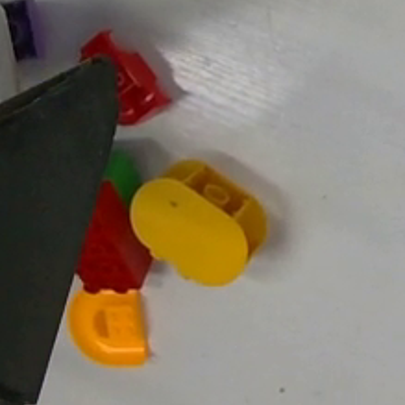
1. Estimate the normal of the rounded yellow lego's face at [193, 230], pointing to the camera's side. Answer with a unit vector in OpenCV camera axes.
x=-0.36, y=0.33, z=-0.87
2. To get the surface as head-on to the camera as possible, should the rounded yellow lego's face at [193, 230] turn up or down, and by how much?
Turn it up by 23°
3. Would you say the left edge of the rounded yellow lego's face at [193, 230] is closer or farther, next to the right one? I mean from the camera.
Farther
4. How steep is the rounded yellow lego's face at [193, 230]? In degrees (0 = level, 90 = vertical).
1°
